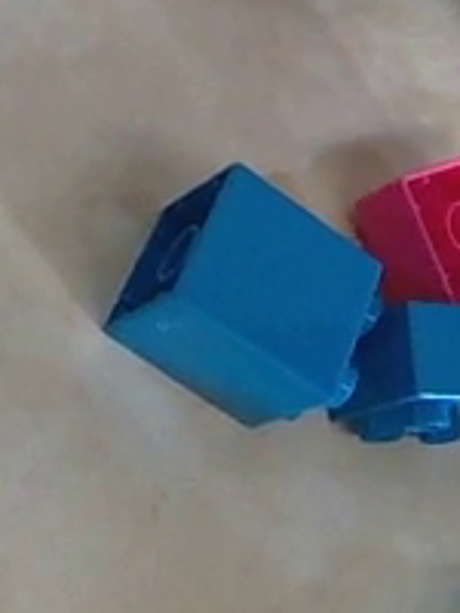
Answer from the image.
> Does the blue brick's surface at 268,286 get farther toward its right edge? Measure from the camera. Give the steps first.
Normal (right, down, forward): x=0.47, y=-0.22, z=-0.85
Result: yes
